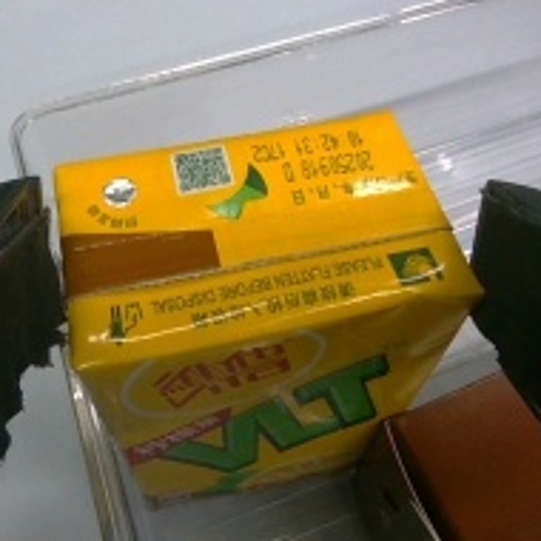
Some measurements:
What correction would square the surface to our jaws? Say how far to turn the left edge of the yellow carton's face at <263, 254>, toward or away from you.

Turn it 1 degree toward me.

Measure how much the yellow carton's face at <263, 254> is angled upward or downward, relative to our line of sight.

27 degrees up.

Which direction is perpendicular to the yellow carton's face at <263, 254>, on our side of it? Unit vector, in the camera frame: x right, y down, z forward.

[0.07, -0.43, -0.90]

